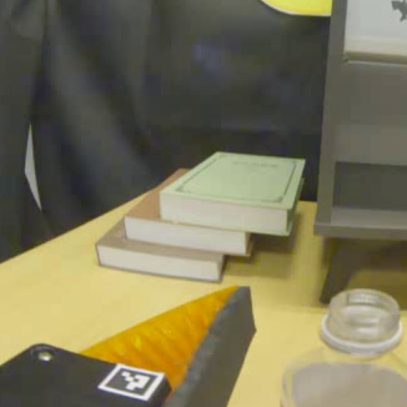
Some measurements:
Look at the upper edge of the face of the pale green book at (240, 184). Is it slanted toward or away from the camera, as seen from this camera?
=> Away.
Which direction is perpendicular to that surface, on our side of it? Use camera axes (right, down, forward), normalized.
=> x=0.01, y=-0.92, z=-0.39
